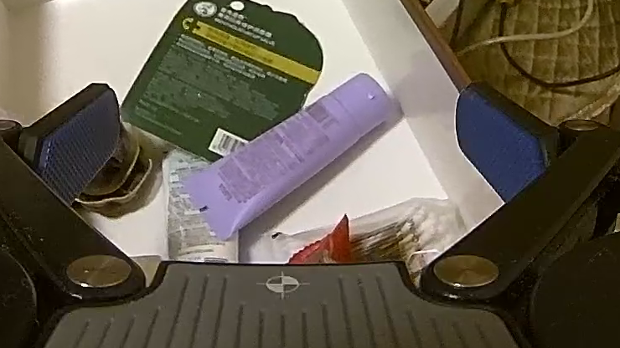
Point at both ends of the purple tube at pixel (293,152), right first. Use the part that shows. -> (383,86) and (200,215)
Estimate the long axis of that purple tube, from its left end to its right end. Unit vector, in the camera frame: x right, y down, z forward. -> [0.80, -0.59, 0.10]
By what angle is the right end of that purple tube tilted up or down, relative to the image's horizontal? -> 35 degrees up
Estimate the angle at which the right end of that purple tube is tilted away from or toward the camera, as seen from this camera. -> 6 degrees away
